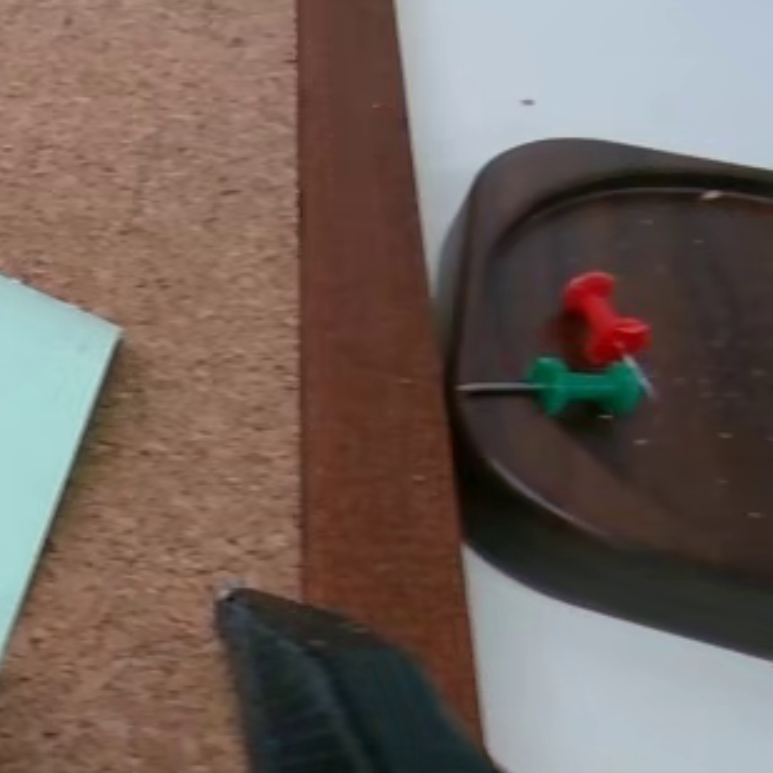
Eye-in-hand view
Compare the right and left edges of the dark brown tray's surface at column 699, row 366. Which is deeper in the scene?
The right edge.
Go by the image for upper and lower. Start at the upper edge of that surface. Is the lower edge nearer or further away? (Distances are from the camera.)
Nearer.
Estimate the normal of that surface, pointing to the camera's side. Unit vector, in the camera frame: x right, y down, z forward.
(0.36, -0.68, -0.64)
